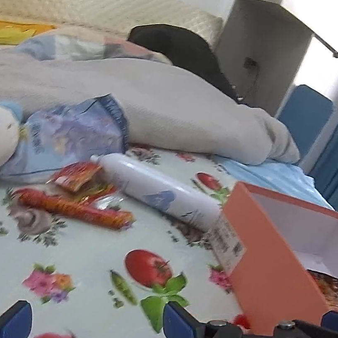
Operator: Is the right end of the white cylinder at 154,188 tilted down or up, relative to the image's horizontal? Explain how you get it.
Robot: Ends: right 214,223; left 92,154
Result: Down.
